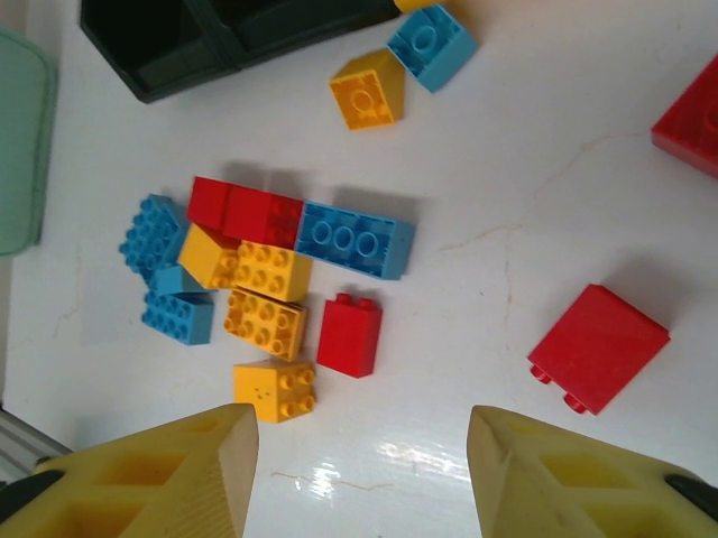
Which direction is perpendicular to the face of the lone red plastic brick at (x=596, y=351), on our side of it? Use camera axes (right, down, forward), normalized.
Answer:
x=-0.58, y=-0.04, z=-0.82
